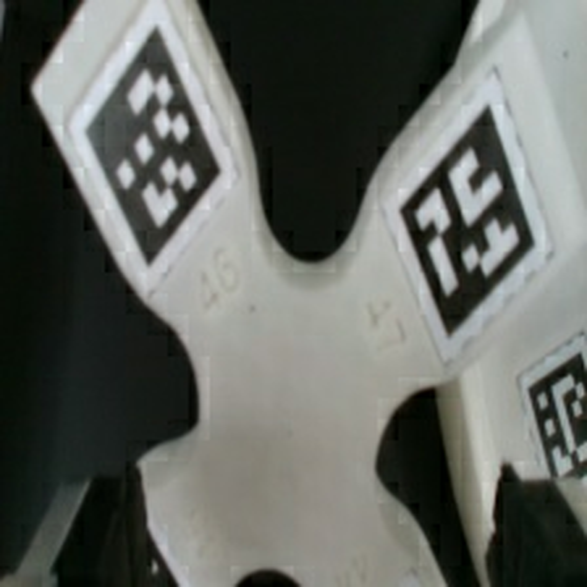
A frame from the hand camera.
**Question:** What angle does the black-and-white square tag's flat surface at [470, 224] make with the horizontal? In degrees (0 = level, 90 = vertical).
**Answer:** 32 degrees

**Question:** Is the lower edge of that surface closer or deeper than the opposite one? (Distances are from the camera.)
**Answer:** deeper

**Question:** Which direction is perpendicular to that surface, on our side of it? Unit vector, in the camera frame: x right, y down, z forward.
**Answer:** [-0.04, 0.31, -0.95]

